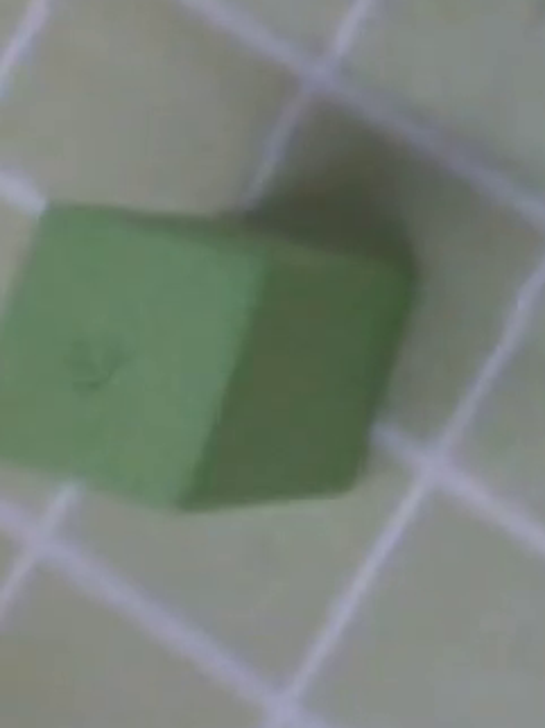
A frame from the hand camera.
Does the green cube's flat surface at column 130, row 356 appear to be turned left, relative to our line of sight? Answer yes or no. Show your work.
Normal (right, down, forward): [-0.58, -0.06, -0.81]
Result: yes

